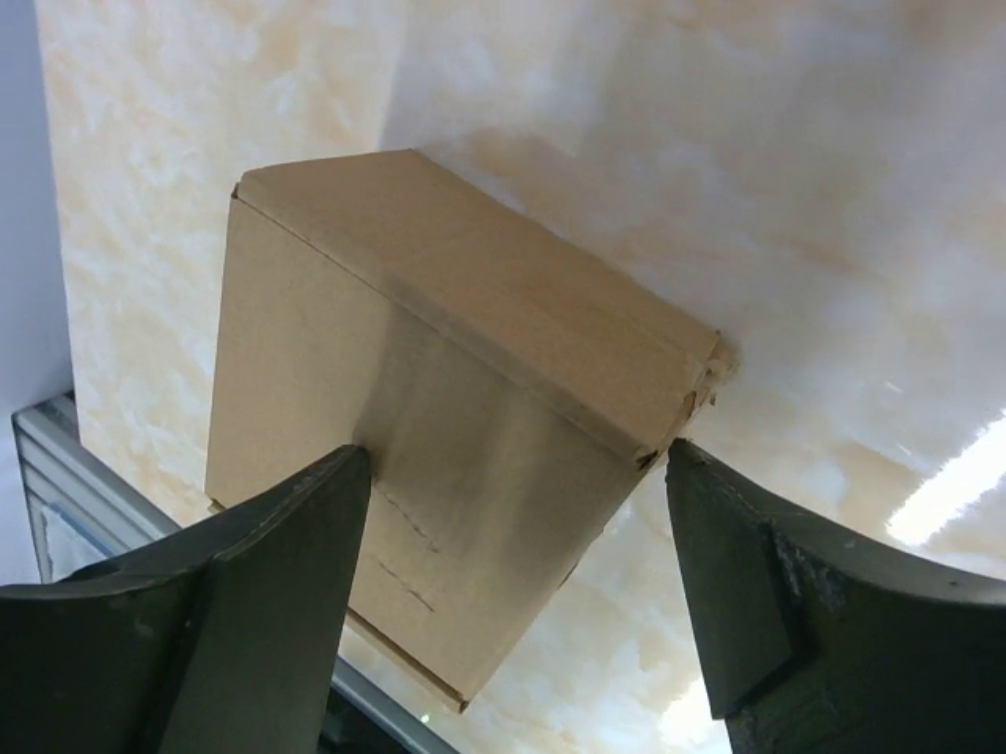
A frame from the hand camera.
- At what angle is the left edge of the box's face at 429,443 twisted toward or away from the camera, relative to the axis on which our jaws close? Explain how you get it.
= Normal (right, down, forward): x=-0.43, y=0.38, z=-0.82
Line between the fingertips: x=1.00, y=0.00, z=-0.03
Result: 24° away
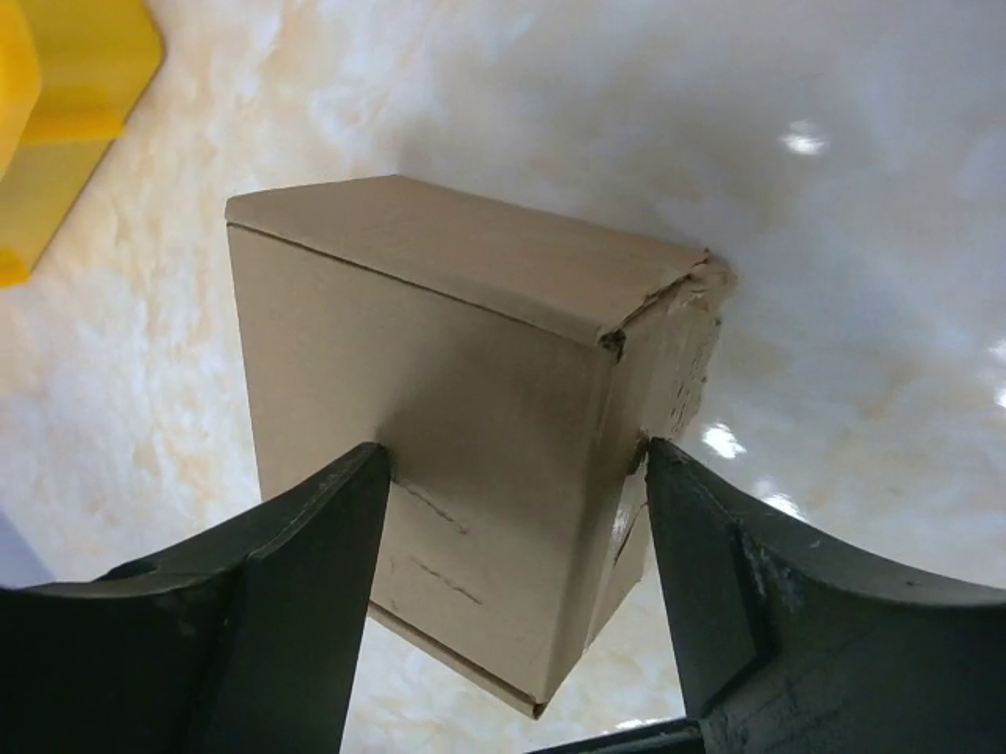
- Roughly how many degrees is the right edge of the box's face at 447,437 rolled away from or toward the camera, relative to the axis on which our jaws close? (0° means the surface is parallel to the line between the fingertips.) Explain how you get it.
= Normal (right, down, forward): x=-0.53, y=0.38, z=-0.76
Line between the fingertips: x=1.00, y=0.00, z=-0.03
Result: 30° toward
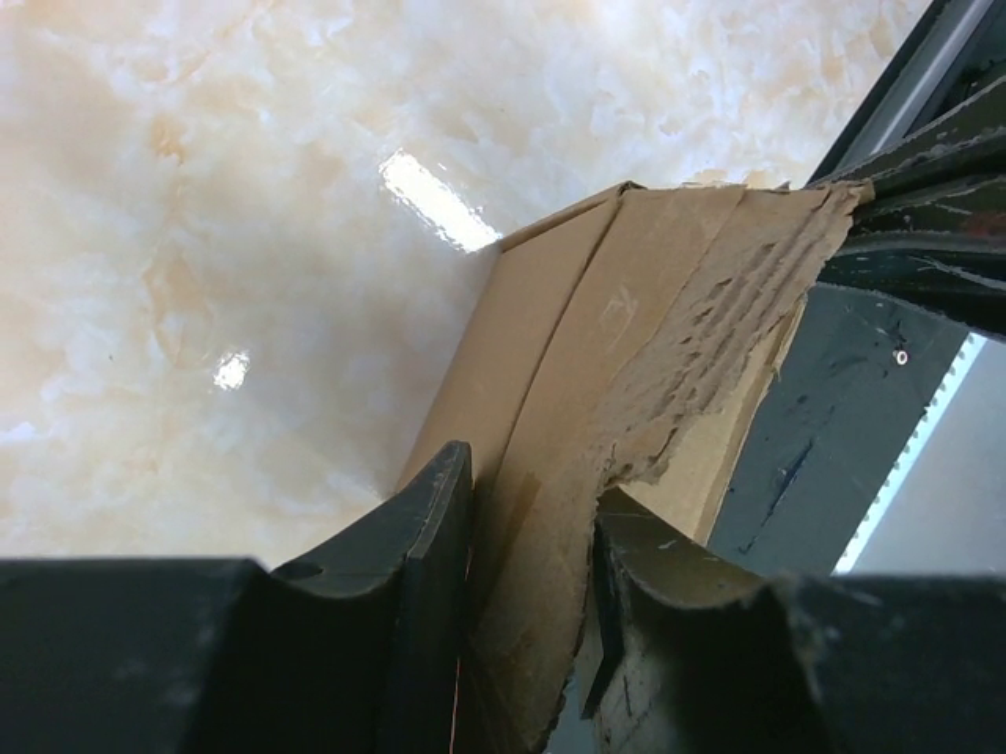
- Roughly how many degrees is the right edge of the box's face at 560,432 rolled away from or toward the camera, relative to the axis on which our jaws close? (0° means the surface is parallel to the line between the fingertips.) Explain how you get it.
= Normal (right, down, forward): x=-0.84, y=-0.44, z=-0.32
Line between the fingertips: x=1.00, y=0.00, z=-0.03
Result: 56° toward
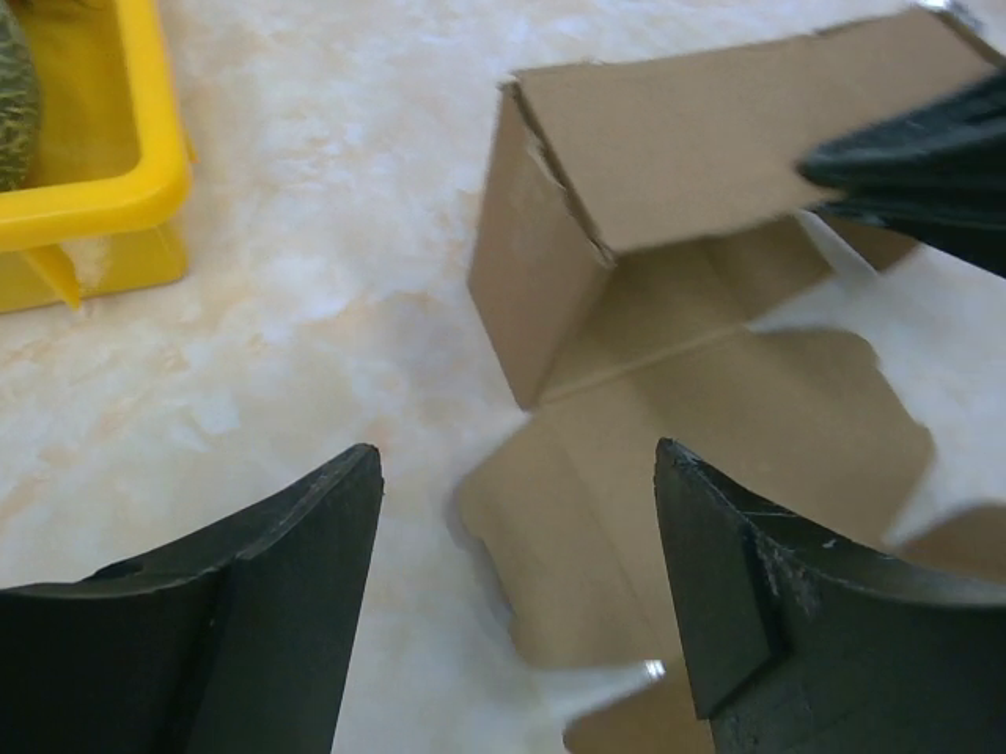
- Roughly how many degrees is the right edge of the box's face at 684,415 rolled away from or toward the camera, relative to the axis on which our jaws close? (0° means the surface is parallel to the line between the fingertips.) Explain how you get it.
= Normal (right, down, forward): x=0.15, y=-0.41, z=-0.90
Line between the fingertips: x=1.00, y=0.00, z=-0.03
Result: 10° away
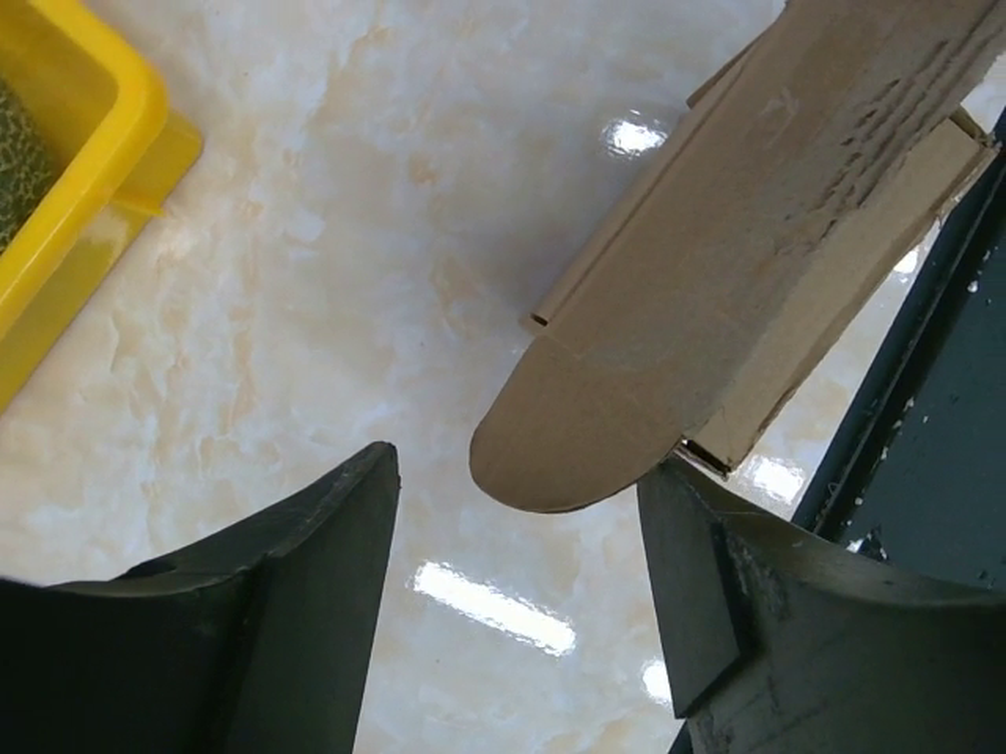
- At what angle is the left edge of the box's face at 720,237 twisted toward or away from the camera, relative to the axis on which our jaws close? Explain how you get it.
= Normal (right, down, forward): x=-0.66, y=-0.37, z=-0.65
Line between the fingertips: x=1.00, y=0.00, z=-0.03
Result: 39° away
